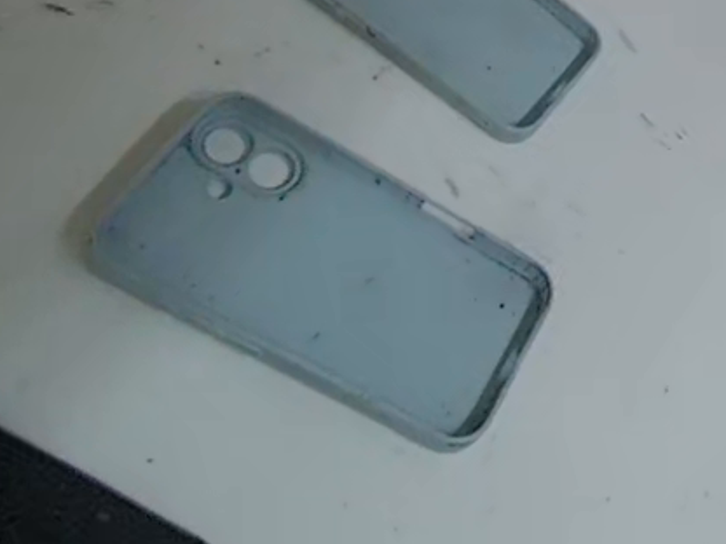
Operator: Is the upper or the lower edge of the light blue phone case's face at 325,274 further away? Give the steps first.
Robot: Normal (right, down, forward): [0.28, -0.44, -0.85]
Result: Upper
